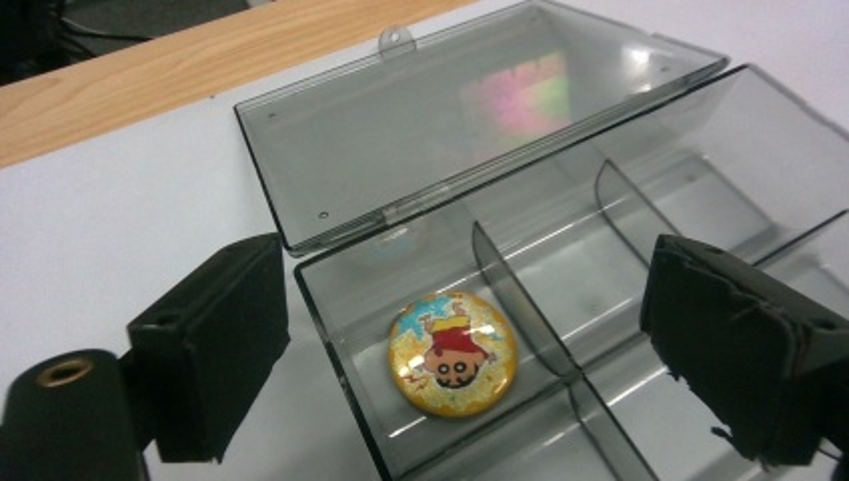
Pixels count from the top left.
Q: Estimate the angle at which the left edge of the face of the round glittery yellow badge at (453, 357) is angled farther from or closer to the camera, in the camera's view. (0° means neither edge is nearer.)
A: 0°
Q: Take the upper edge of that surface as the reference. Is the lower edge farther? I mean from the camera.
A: No
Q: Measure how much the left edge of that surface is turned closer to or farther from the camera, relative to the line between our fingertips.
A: 4° farther from the camera
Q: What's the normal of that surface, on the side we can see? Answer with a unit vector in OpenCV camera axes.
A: x=-0.06, y=-0.52, z=-0.85
